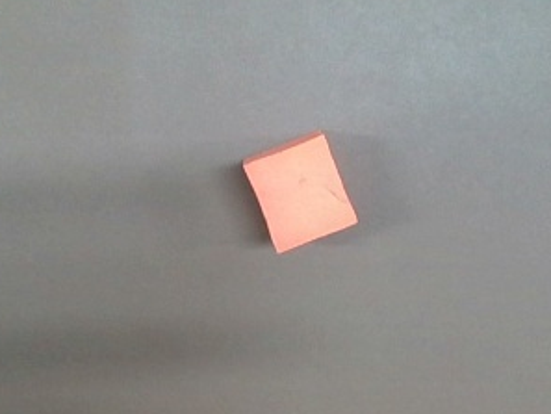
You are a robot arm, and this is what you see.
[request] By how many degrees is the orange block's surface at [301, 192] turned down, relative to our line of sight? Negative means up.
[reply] 4
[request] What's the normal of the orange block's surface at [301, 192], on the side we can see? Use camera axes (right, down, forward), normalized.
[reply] x=-0.02, y=0.10, z=-1.00
